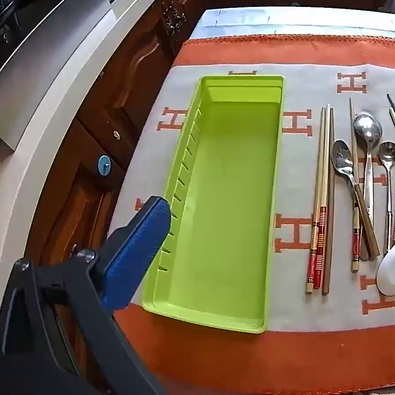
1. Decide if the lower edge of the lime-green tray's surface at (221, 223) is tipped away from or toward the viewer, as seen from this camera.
toward
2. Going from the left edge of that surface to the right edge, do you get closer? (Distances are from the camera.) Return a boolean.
true
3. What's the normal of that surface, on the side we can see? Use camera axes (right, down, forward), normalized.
x=-0.28, y=-0.38, z=-0.88
